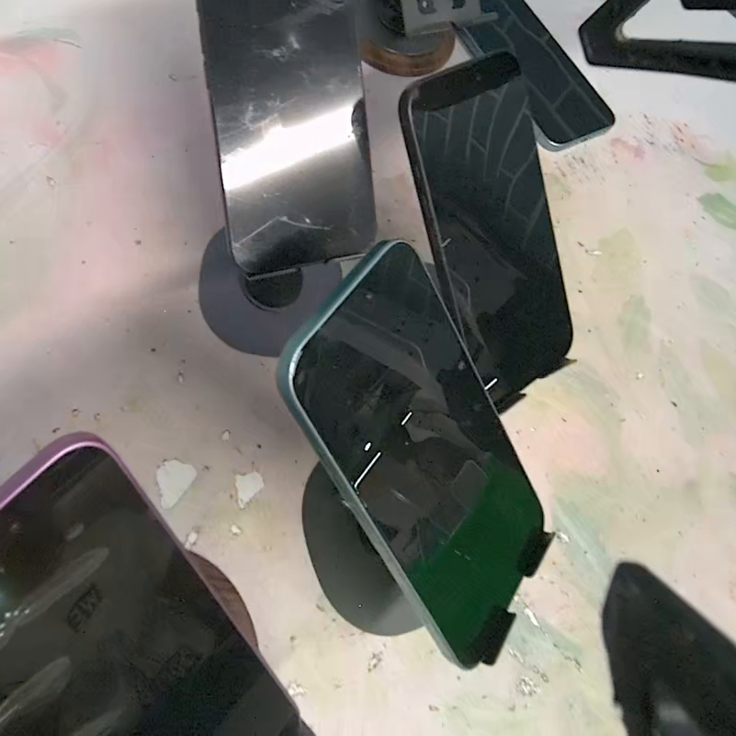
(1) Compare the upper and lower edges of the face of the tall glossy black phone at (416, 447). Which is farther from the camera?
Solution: the lower edge
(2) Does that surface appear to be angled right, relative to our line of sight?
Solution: yes
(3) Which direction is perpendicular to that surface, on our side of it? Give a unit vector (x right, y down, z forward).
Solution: [0.69, 0.10, -0.71]
